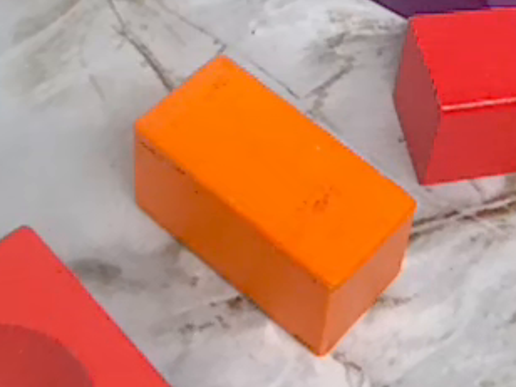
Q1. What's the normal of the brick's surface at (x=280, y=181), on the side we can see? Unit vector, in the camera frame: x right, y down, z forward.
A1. [0.00, -0.52, -0.85]

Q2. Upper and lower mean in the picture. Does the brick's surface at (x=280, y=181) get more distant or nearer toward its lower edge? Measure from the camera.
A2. nearer

